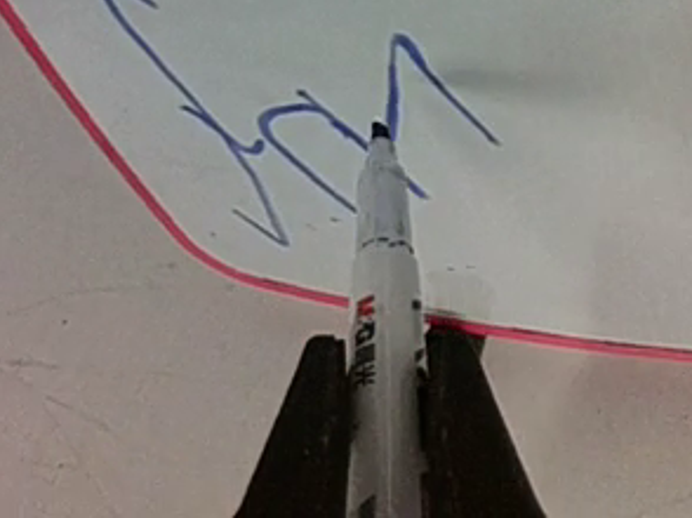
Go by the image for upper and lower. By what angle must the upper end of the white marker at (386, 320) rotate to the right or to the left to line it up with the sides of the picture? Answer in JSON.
{"turn": "right", "degrees": 1}
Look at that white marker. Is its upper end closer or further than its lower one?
further
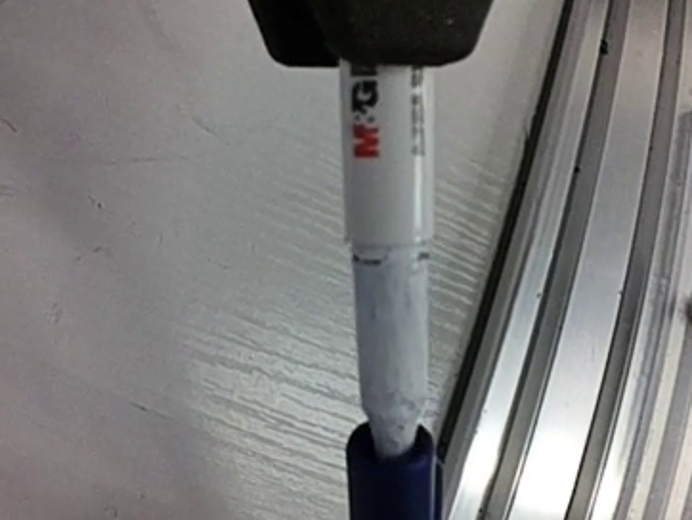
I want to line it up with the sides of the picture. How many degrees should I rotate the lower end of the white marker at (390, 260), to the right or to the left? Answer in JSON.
{"turn": "left", "degrees": 2}
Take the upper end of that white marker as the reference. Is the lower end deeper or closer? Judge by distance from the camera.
deeper
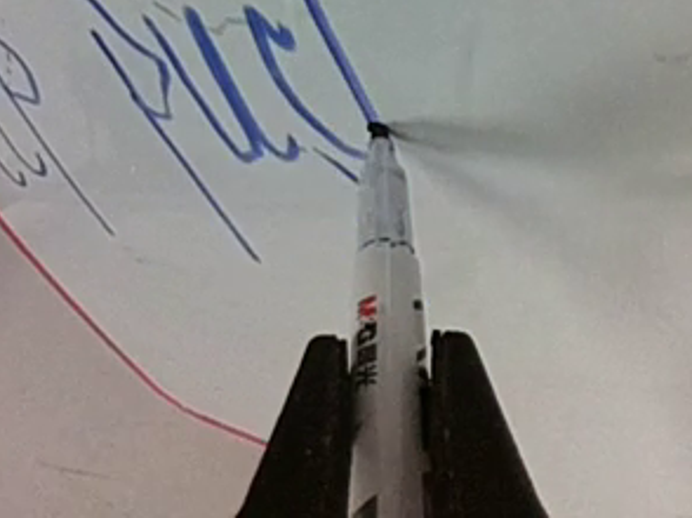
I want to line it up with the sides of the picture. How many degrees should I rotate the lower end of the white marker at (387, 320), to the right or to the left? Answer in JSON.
{"turn": "left", "degrees": 2}
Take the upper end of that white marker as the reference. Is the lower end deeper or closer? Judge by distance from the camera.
closer
